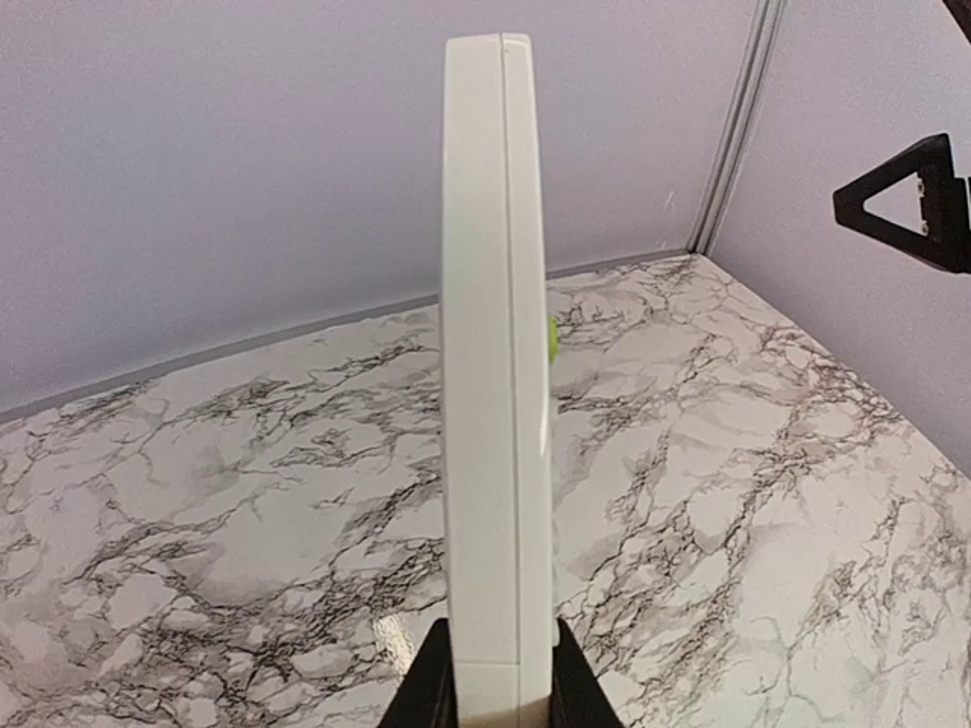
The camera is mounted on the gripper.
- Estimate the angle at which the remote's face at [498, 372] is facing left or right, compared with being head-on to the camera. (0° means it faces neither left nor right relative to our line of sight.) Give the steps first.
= Normal (right, down, forward): x=0.01, y=-0.10, z=-1.00
Result: 2° right
